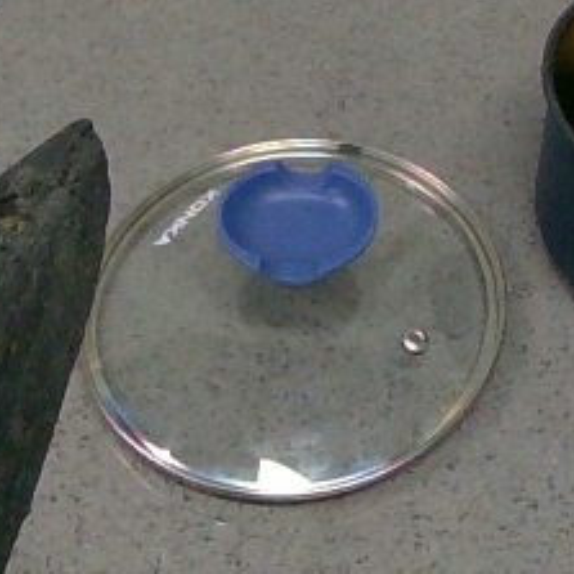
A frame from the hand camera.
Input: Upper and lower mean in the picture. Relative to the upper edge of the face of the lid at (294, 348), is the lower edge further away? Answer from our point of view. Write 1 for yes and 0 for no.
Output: 0
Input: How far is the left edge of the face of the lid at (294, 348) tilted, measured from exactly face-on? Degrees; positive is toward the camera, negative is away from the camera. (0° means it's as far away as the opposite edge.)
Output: -2
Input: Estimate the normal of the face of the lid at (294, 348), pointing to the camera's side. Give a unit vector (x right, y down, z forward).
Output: x=-0.03, y=-0.63, z=-0.78
